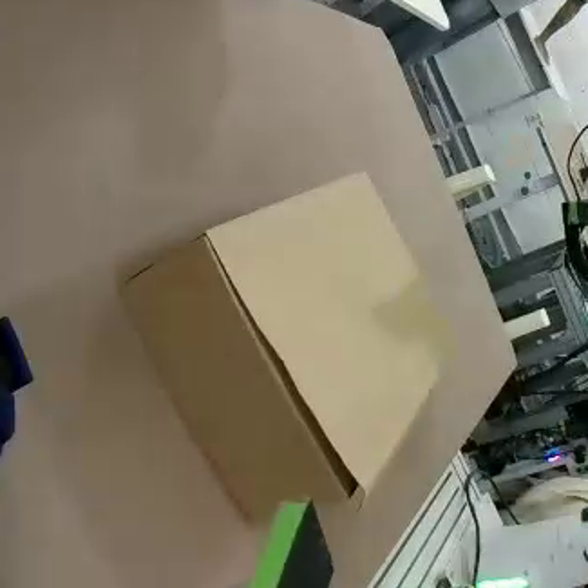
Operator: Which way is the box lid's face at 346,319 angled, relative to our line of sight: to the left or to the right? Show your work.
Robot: Normal (right, down, forward): (0.77, -0.34, -0.54)
Result: To the right.
